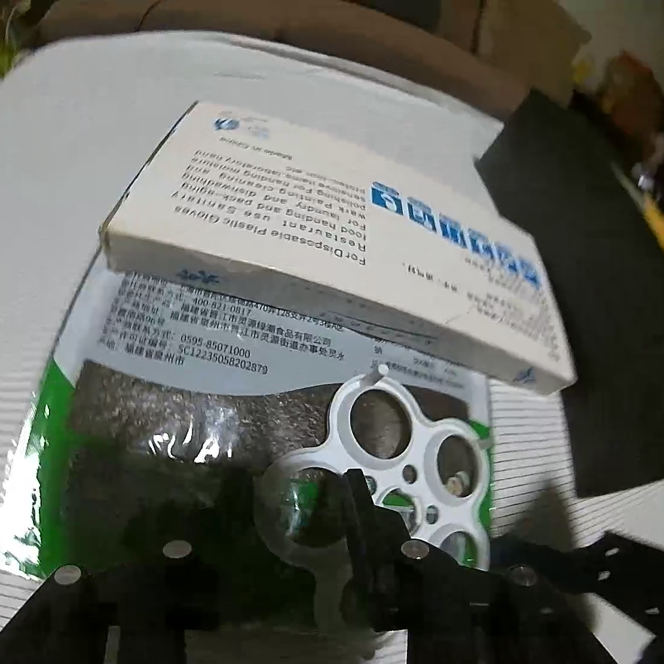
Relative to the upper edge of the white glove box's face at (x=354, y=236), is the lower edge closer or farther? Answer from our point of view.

Closer

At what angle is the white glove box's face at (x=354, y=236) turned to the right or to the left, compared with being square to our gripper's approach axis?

Right by 20°

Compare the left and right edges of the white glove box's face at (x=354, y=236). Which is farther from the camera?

Right

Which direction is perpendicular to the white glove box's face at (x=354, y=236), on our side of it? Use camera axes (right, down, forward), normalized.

[0.38, -0.46, -0.80]

